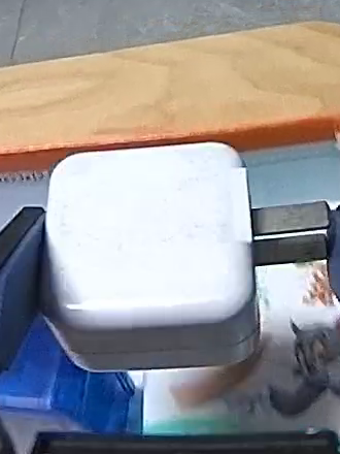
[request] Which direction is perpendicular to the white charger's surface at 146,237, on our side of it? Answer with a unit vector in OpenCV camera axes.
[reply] [-0.10, -0.54, -0.84]
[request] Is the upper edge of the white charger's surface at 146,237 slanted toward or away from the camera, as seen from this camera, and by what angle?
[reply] away from the camera by 32 deg
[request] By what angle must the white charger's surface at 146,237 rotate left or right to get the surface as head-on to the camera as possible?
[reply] turn it right by 8 deg
